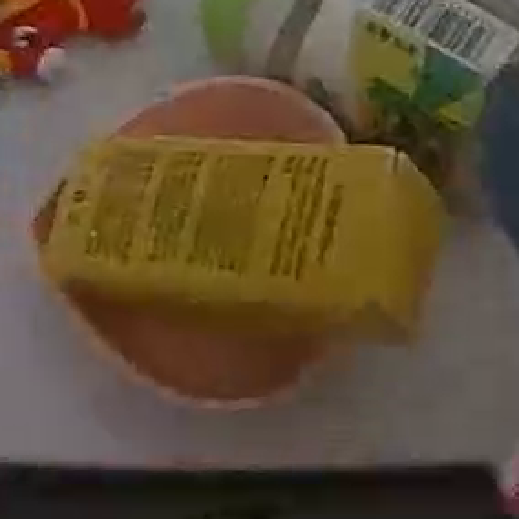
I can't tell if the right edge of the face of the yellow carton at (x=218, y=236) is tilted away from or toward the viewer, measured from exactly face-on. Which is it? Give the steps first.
Normal (right, down, forward): x=-0.41, y=-0.32, z=-0.86
Result: Toward
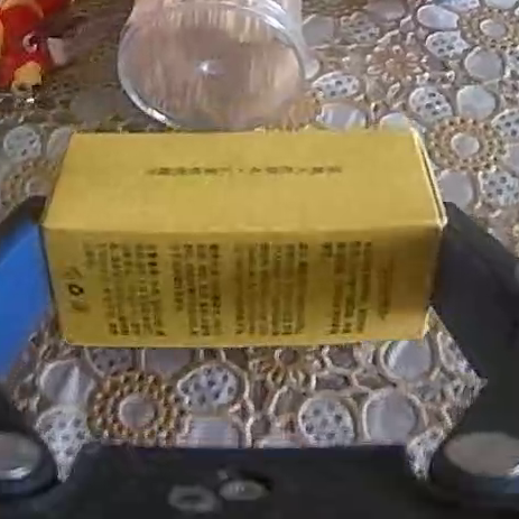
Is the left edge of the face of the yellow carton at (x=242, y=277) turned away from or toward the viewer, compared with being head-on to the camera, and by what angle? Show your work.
Normal (right, down, forward): x=0.03, y=0.62, z=-0.78
Result: Toward by 1°
